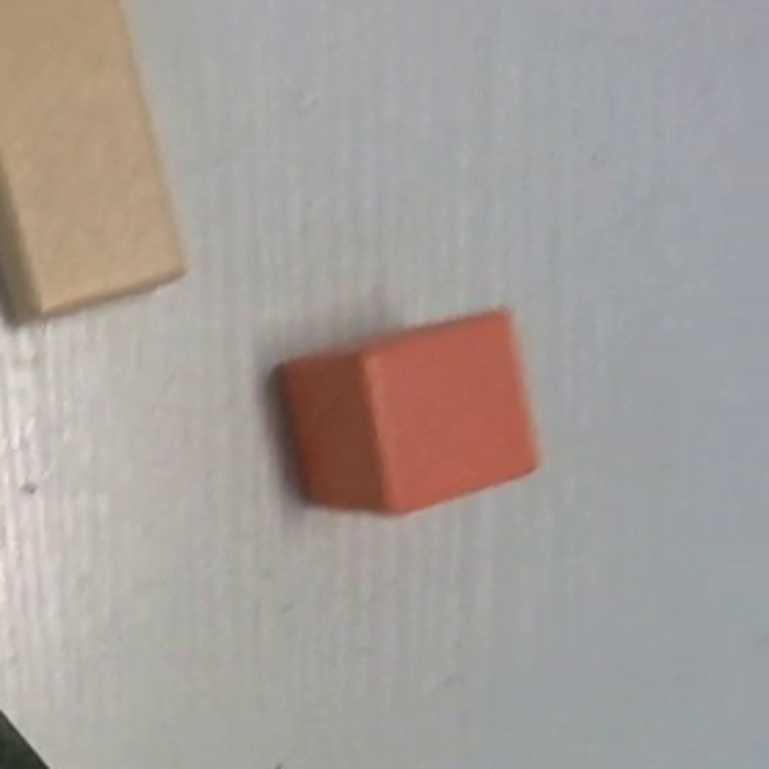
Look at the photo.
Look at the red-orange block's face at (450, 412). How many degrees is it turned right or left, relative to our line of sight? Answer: right by 33°
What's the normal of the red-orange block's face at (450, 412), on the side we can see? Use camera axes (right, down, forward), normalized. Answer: (0.51, -0.03, -0.86)
